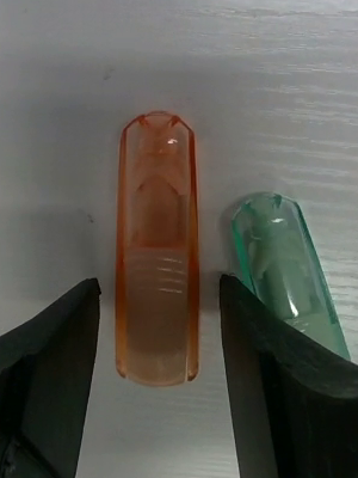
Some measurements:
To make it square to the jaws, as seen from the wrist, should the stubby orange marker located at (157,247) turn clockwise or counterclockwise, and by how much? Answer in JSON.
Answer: {"turn": "counterclockwise", "degrees": 3}
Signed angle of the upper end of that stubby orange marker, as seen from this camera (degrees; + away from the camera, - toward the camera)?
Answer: -20
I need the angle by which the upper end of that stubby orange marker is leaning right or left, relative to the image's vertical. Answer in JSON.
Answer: {"direction": "right", "degrees": 1}
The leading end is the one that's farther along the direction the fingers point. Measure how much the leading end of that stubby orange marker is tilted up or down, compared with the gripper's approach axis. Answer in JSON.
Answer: {"direction": "up", "degrees": 56}
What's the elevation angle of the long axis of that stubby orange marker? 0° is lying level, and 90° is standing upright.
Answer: 4 deg
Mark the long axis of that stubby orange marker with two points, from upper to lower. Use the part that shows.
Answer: (160,112) and (155,385)
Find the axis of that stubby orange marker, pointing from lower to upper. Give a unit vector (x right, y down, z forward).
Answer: x=0.03, y=-0.95, z=-0.30
